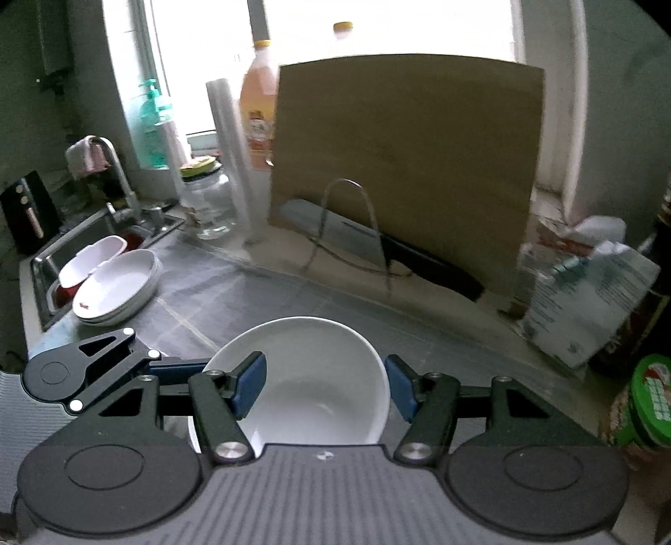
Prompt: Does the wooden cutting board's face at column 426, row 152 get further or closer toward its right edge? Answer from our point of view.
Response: closer

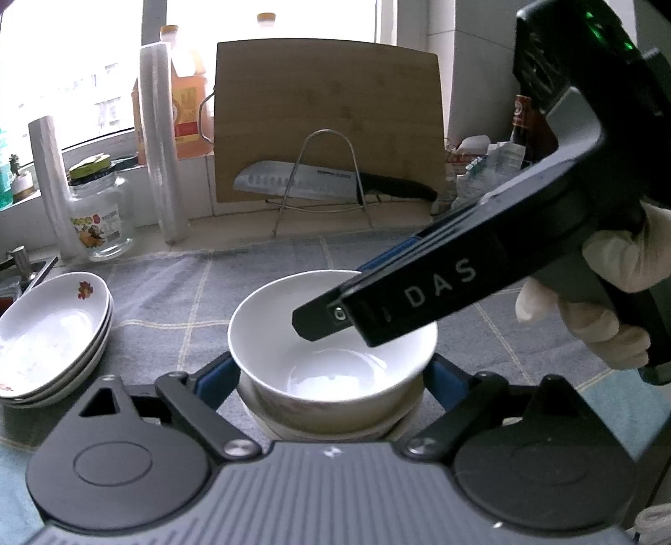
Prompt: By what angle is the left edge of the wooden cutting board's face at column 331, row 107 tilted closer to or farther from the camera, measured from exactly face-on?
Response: closer to the camera by 12°

